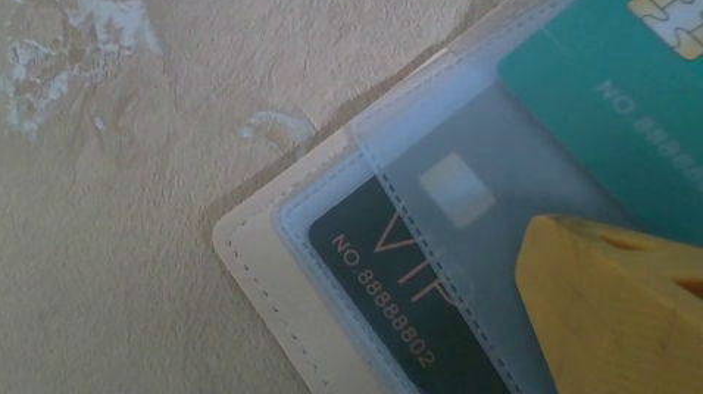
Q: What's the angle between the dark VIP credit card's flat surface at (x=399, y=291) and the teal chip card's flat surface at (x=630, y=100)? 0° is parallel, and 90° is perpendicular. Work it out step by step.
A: Normal (right, down, forward): x=-0.16, y=0.13, z=-0.98
Other normal: x=-0.28, y=0.24, z=-0.93
Result: 10 degrees
